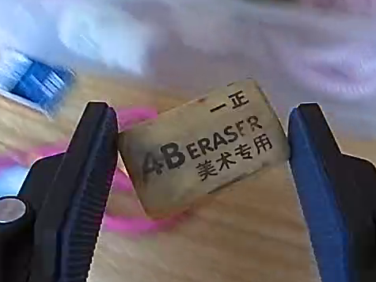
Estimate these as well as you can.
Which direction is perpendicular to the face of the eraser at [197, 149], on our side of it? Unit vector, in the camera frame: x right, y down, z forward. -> (0.03, -0.17, -0.98)
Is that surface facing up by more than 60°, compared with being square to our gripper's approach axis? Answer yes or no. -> No
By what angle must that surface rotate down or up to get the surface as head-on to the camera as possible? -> Turn it 9° down
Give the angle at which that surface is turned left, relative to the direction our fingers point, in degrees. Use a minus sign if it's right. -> -4
